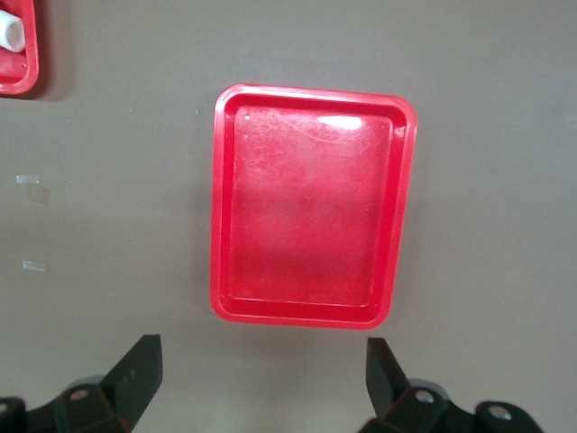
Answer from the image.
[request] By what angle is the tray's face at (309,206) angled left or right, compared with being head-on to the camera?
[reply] 3 degrees right.
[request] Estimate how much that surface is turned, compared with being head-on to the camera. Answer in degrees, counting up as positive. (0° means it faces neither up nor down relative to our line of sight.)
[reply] -10
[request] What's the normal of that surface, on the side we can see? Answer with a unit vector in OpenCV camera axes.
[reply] (0.00, 0.21, -0.98)
